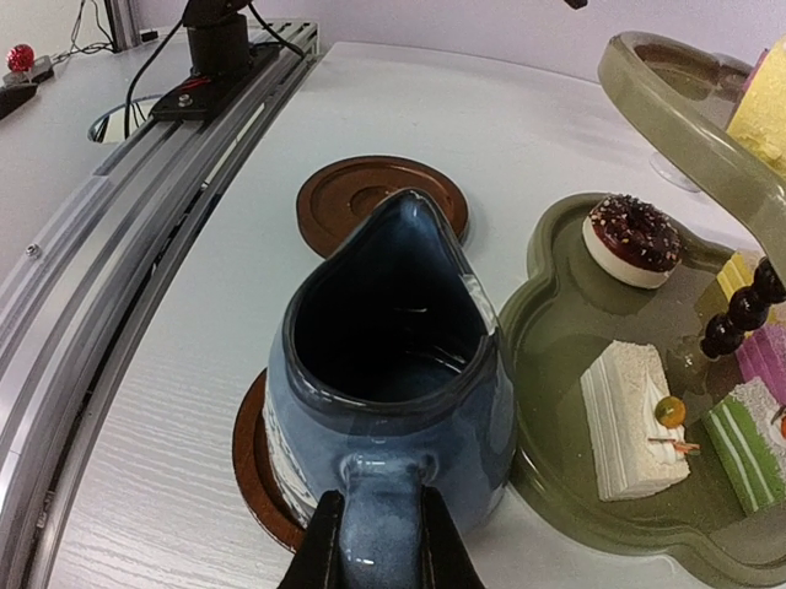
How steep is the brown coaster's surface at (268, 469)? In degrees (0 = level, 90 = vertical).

8°

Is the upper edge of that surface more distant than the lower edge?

yes

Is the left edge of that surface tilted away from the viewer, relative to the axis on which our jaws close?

no

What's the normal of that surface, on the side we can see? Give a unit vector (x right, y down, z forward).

x=0.15, y=-0.71, z=-0.69

